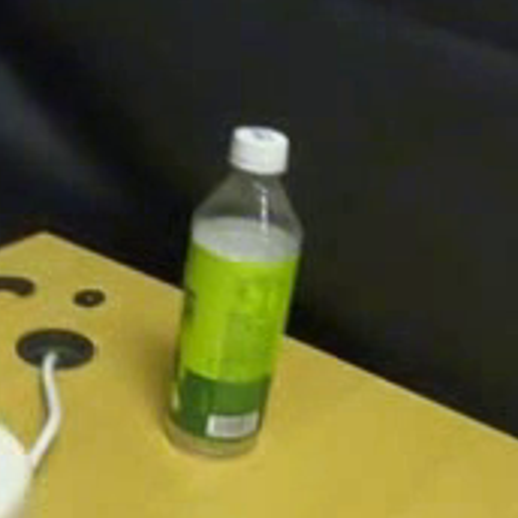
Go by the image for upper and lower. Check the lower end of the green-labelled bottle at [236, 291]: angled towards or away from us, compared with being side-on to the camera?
Away from us.

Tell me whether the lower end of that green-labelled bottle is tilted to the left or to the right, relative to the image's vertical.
To the left.

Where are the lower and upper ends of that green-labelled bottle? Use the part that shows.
[206, 454] and [260, 128]

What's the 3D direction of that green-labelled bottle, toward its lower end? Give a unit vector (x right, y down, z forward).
x=-0.14, y=0.95, z=0.26

